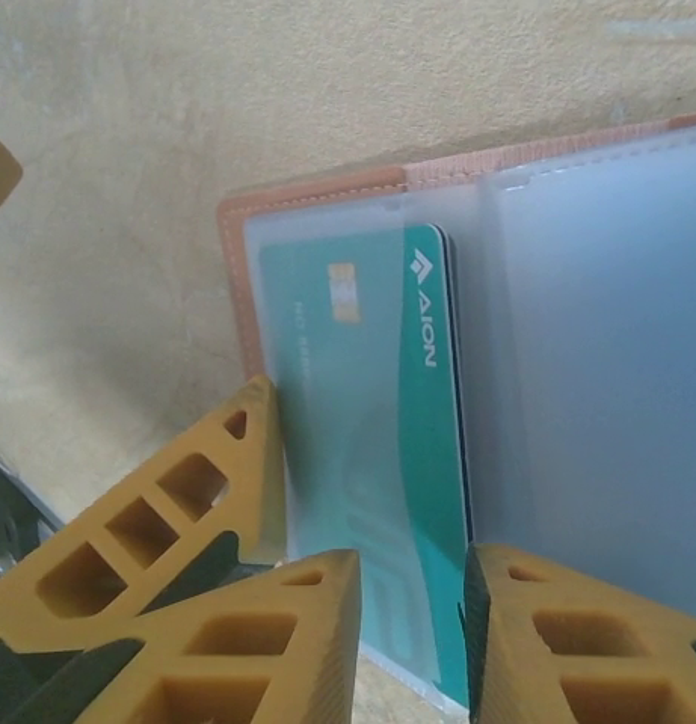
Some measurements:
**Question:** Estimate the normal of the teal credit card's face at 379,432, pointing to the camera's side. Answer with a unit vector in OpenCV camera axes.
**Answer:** (-0.75, 0.15, -0.64)

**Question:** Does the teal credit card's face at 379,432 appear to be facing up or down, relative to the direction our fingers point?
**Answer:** up

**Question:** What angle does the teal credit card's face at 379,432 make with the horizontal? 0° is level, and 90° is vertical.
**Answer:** 9 deg

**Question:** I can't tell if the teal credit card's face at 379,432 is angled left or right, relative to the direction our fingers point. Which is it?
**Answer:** left

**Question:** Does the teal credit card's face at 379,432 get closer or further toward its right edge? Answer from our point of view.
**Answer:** closer

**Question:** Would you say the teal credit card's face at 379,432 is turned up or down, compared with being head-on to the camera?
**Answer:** down

